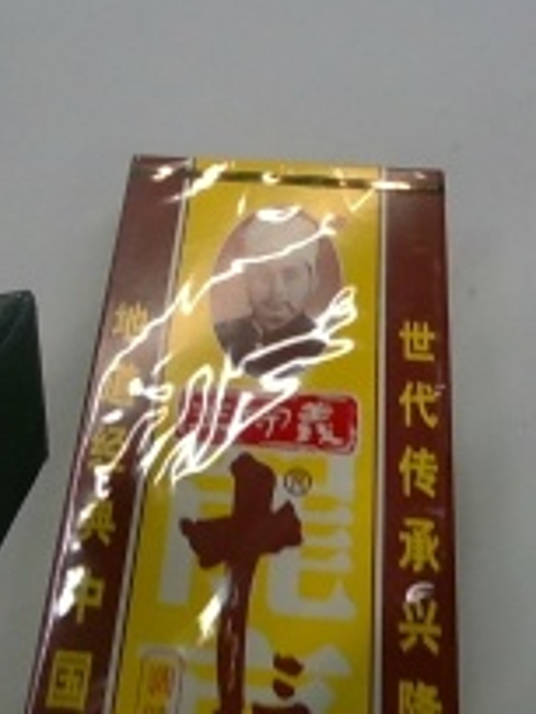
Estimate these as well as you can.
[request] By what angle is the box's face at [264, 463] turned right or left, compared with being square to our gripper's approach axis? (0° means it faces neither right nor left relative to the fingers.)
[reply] Left by 2°
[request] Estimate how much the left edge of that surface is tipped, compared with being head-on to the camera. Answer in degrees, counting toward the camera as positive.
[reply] -1
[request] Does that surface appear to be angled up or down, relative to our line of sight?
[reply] Up
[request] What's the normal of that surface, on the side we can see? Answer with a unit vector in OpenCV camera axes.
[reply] (-0.01, -0.38, -0.93)
